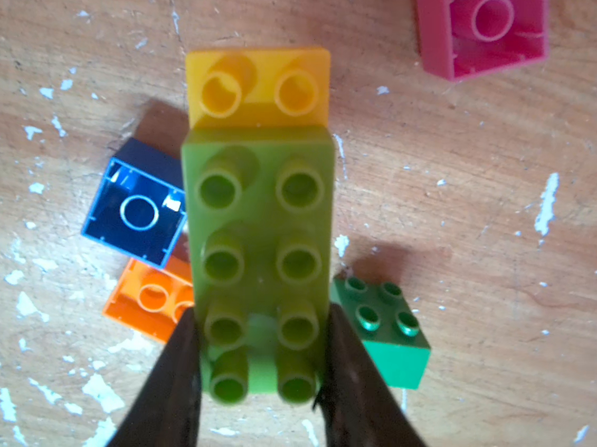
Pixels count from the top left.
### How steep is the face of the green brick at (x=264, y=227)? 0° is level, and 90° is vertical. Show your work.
Normal (right, down, forward): x=0.08, y=0.51, z=-0.86
Up: x=0.12, y=0.52, z=-0.85
Result: 2°.

